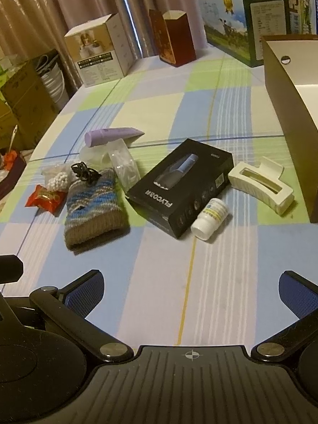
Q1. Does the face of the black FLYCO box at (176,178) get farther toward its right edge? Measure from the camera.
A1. Nope

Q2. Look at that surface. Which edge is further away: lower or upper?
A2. The upper edge

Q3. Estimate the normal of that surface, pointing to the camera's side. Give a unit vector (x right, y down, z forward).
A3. (-0.29, -0.62, -0.73)

